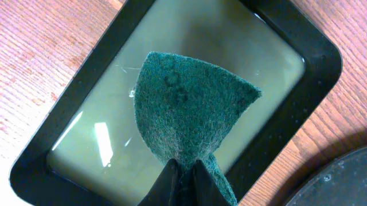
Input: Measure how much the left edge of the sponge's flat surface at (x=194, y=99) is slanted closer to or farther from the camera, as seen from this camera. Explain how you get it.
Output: Normal (right, down, forward): x=0.05, y=-0.11, z=-0.99
Result: 7 degrees closer
